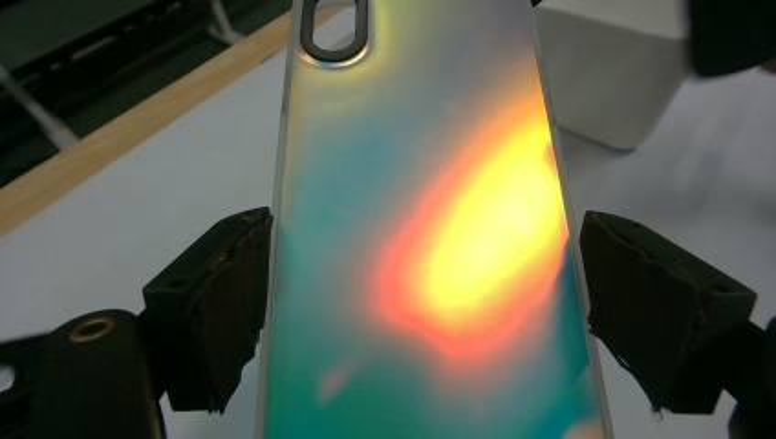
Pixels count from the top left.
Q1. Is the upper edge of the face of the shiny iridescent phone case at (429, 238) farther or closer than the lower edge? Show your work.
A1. Normal (right, down, forward): [0.04, -0.28, -0.96]
Result: farther

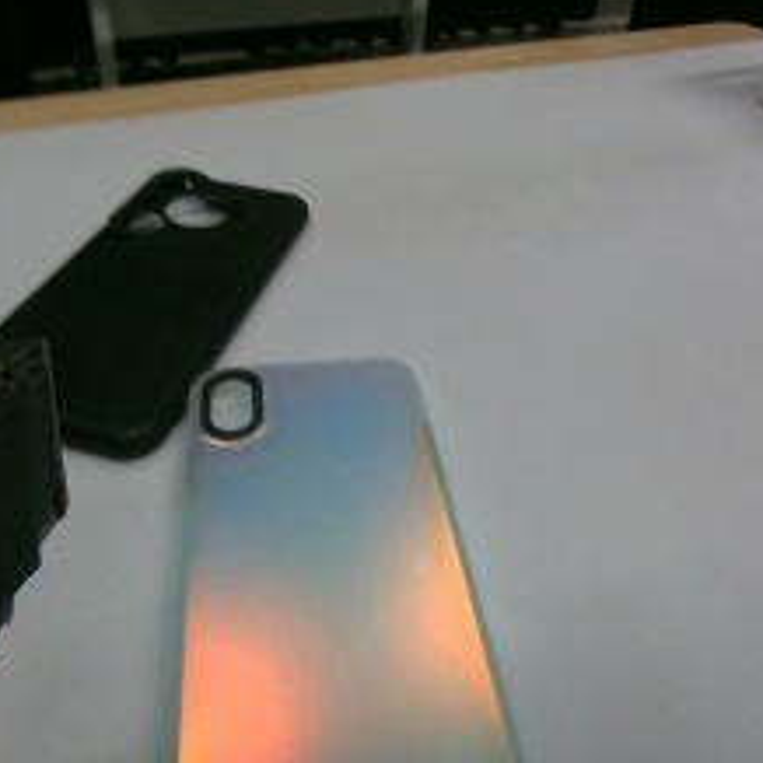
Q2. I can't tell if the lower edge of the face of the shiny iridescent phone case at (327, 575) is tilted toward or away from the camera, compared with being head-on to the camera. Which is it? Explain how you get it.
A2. Normal (right, down, forward): [0.08, -0.74, -0.66]
Result: toward

